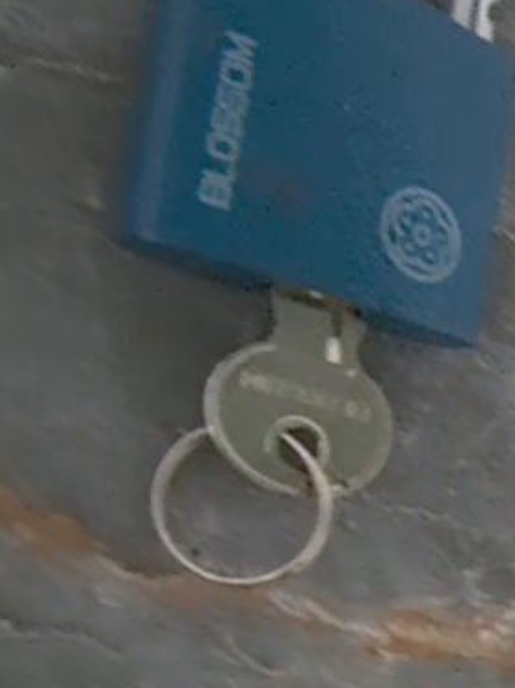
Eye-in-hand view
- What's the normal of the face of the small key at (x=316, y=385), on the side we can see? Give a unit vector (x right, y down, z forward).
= [0.24, -0.02, -0.97]
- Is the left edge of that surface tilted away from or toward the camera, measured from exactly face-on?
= Toward.
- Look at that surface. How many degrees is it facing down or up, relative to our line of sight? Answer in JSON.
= {"direction": "none", "degrees": 0}
